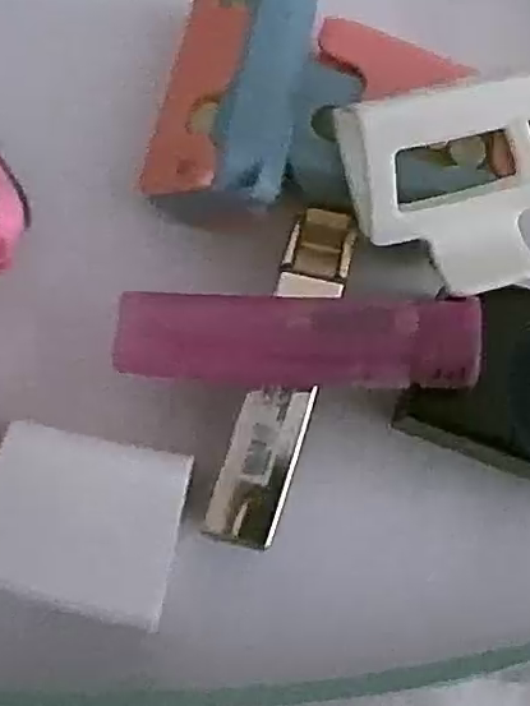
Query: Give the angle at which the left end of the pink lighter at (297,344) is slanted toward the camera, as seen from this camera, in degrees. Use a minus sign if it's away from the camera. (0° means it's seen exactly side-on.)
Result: -5
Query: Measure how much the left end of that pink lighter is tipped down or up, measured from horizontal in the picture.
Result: 2 degrees up
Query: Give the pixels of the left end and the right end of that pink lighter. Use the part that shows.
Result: (114,333) and (481,345)
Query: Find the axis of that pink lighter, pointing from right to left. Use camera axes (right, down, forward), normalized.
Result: (-0.99, -0.05, 0.12)
